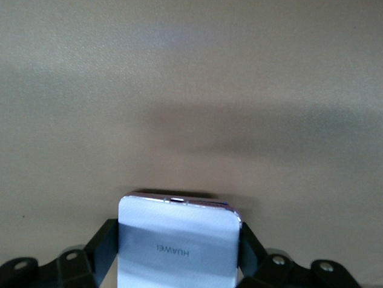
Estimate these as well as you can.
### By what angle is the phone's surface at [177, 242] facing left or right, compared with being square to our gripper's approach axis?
10° left

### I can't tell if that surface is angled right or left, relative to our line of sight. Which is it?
left

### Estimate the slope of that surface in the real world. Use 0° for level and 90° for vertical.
12°

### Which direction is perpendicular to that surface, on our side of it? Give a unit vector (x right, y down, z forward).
(-0.18, 0.07, -0.98)

